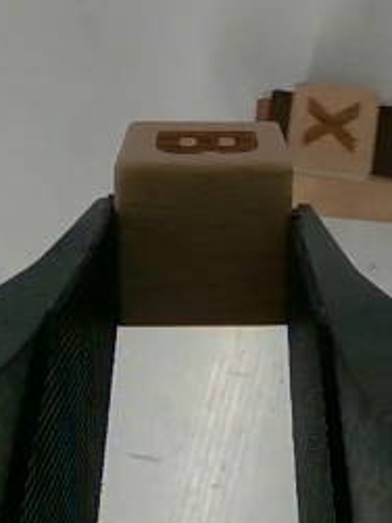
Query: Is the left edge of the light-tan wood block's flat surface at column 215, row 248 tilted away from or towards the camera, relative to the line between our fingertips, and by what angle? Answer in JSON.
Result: {"direction": "towards", "degrees": 4}
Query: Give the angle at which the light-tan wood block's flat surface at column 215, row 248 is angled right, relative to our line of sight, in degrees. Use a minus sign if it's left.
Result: 2
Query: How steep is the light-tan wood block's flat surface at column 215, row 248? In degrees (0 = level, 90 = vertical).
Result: 19°.
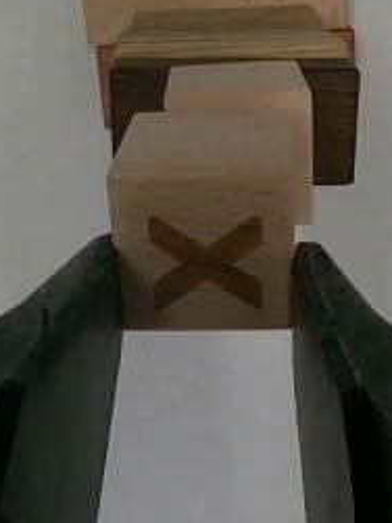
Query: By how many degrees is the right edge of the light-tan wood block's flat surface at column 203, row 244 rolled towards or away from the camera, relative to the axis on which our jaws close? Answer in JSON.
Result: {"direction": "towards", "degrees": 1}
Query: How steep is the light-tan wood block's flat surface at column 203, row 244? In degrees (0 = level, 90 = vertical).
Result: 3°.
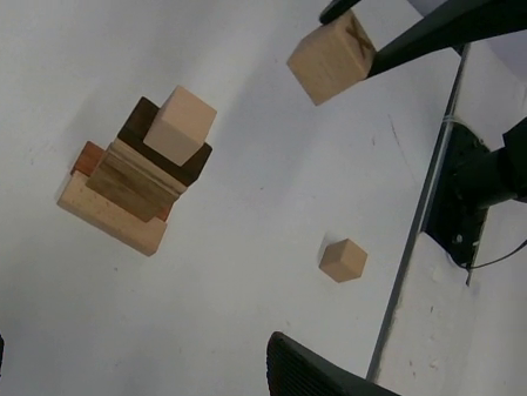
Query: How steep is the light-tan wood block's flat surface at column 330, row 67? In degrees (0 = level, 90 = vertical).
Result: 80°.
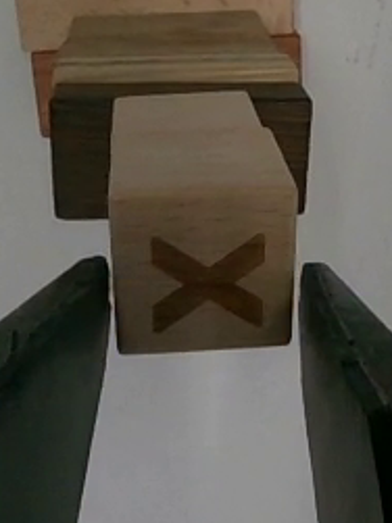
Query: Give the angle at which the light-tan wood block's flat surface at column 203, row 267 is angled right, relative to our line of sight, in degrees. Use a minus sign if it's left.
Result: 4
